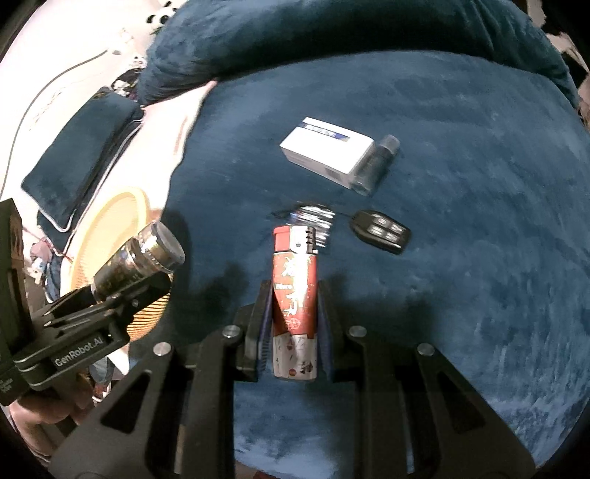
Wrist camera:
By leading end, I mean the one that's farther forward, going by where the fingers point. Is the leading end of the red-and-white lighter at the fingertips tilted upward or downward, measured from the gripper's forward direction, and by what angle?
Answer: Upward by 58 degrees.
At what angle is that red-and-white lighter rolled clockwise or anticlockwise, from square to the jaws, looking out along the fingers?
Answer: 0 degrees.
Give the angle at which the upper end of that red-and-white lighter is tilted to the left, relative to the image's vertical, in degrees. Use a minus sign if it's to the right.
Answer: 0
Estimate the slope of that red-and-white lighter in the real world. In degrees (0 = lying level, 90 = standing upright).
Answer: 8 degrees.
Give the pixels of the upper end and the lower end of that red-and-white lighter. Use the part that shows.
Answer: <294, 225> and <294, 379>
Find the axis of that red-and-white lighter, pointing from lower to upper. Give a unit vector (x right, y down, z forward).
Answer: (0.00, -0.96, 0.27)
